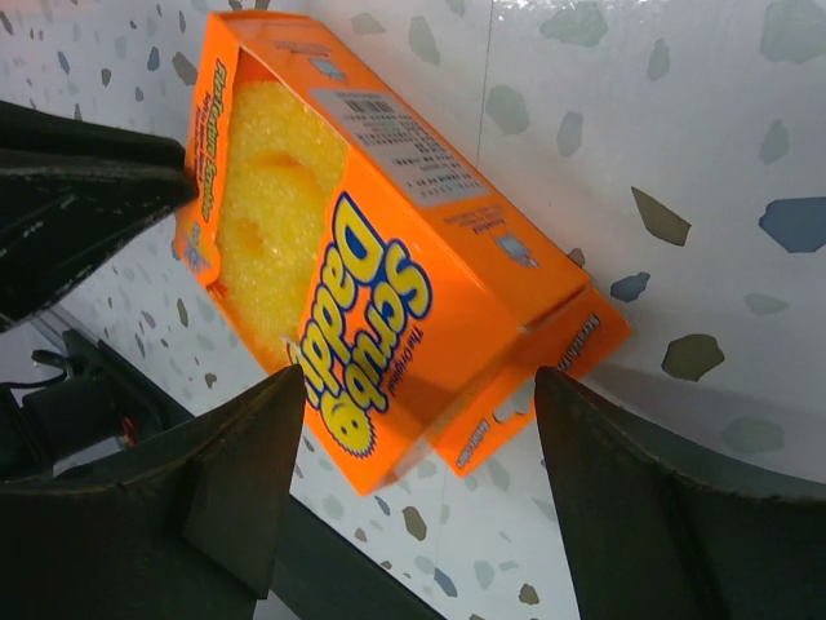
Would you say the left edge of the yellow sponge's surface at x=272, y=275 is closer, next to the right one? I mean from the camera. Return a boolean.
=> False
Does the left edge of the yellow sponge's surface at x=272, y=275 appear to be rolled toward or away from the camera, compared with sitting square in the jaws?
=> Away
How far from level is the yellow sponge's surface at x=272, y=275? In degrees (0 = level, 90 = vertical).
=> 3 degrees
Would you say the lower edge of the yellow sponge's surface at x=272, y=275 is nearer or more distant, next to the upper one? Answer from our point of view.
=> More distant
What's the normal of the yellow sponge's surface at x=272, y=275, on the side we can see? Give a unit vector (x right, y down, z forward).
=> (-0.67, 0.28, -0.69)
